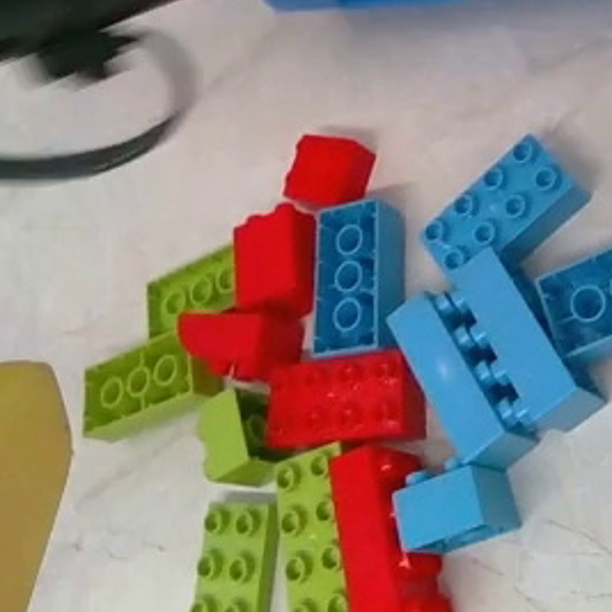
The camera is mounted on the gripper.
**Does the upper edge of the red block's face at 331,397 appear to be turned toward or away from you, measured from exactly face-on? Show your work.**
Normal (right, down, forward): (-0.55, -0.26, -0.79)
Result: Away.

